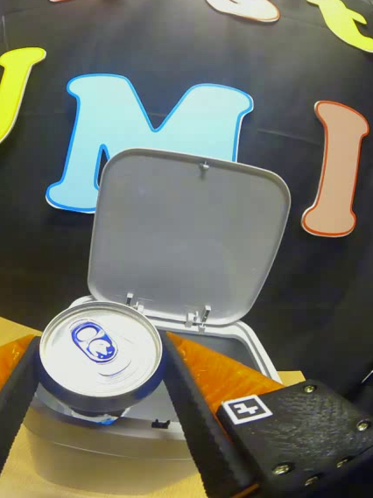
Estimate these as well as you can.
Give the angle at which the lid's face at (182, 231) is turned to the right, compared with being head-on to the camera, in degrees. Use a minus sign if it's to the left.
2
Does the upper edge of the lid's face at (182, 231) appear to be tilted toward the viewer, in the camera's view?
Yes
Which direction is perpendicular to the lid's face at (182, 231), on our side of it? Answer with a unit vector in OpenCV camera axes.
(0.04, 0.37, -0.93)
